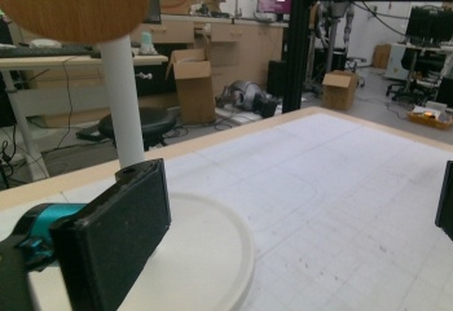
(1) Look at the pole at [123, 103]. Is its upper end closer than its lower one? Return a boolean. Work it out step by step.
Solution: Ends: upper [112, 34]; lower [133, 165]
Axis, lower to upper (right, down, forward): x=-0.01, y=-0.91, z=-0.41
Result: True
